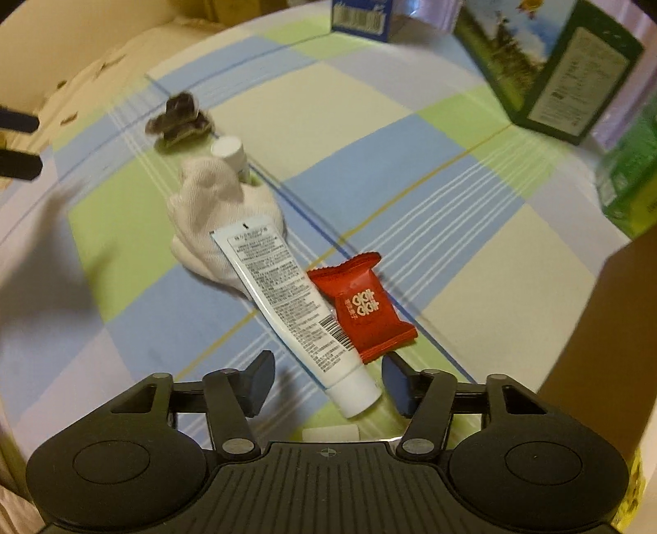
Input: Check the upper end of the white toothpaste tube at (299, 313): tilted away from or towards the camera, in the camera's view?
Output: away
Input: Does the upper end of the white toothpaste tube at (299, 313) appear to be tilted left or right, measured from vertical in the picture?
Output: left
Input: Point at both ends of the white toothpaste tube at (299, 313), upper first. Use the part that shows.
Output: (235, 215) and (366, 408)
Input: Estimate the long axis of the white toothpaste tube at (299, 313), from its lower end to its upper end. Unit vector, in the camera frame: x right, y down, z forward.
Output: (-0.57, -0.76, 0.32)
